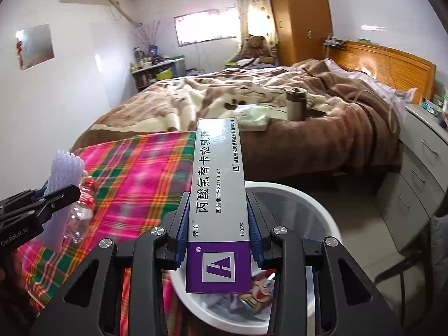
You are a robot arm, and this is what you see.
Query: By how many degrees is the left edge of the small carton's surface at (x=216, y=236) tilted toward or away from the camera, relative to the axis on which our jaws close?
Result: 5° away
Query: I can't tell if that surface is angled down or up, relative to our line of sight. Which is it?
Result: up
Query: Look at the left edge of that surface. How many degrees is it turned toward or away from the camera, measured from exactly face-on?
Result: 5° away
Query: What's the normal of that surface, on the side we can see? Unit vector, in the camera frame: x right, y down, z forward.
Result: (-0.05, -0.59, -0.81)
